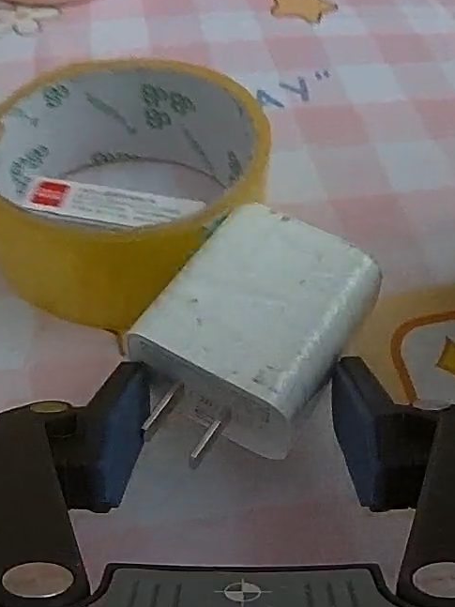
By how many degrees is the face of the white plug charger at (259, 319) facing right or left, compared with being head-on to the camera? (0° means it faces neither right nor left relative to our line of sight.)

3° right

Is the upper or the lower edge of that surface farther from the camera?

upper

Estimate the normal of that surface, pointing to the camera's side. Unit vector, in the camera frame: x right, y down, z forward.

(0.00, -0.60, -0.80)

